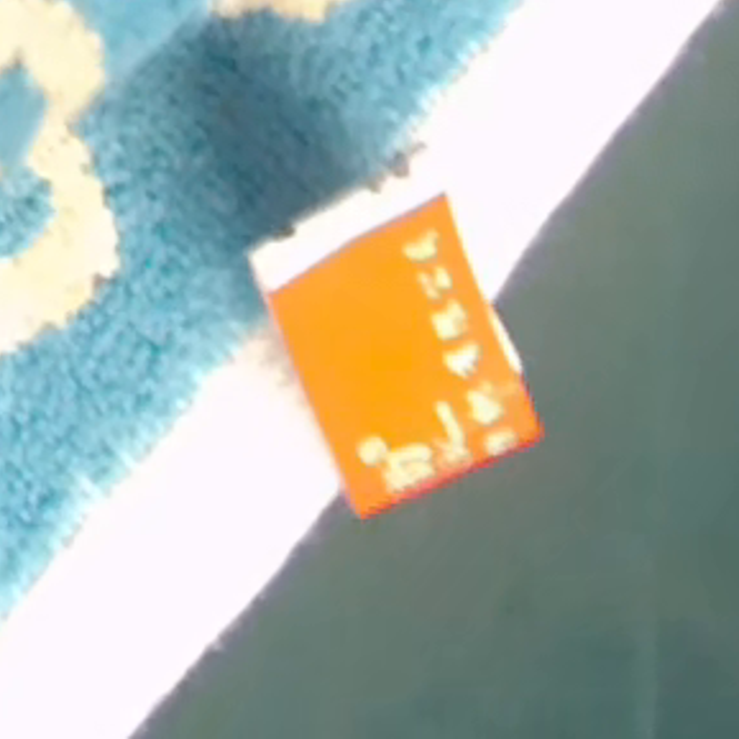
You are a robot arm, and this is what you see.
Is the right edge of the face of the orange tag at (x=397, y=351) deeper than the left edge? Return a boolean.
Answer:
true
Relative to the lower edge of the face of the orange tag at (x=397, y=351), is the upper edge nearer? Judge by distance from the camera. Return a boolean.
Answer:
true
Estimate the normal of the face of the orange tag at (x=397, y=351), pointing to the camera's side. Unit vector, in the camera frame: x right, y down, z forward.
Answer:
[0.38, 0.45, -0.81]
